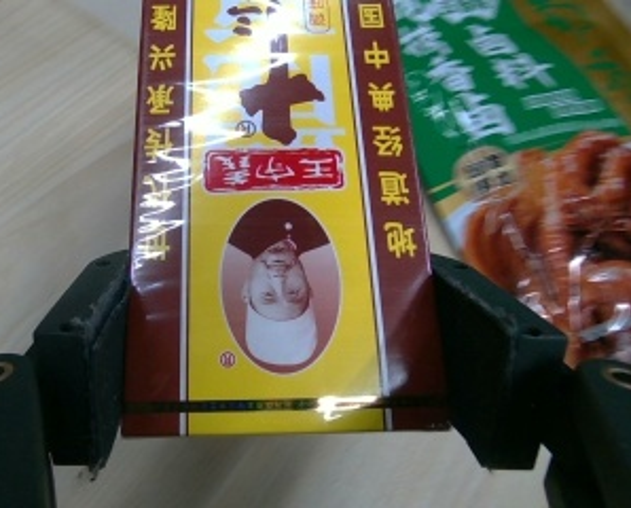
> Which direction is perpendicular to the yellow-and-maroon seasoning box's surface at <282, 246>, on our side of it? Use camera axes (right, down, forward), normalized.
x=0.17, y=-0.29, z=-0.94
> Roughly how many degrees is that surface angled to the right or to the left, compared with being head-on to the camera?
6 degrees right
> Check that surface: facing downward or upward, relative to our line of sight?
up
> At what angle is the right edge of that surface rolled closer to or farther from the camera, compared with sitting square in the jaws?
0 degrees
